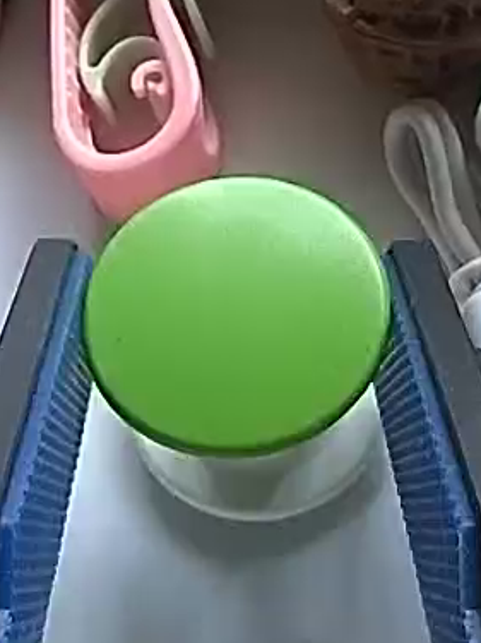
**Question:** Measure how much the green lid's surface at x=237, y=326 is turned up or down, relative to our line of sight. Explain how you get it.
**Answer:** Normal (right, down, forward): (-0.13, -0.42, -0.90)
Result: 25° up

